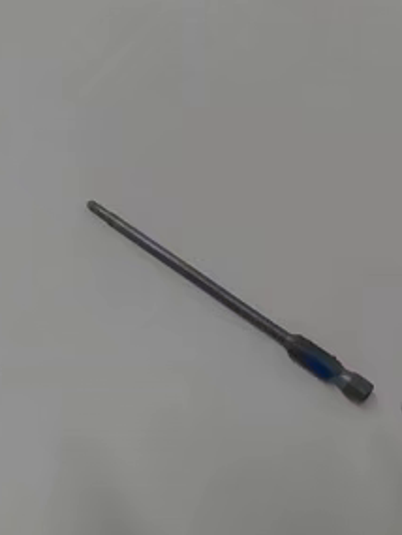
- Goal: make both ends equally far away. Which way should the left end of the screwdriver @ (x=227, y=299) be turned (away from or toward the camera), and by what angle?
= turn it toward the camera by 13 deg
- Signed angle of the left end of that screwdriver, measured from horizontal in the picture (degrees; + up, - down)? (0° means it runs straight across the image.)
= 34
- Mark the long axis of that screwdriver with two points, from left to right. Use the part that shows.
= (x=88, y=203) and (x=369, y=396)
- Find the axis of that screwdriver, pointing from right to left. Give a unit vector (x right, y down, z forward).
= x=-0.80, y=-0.54, z=0.27
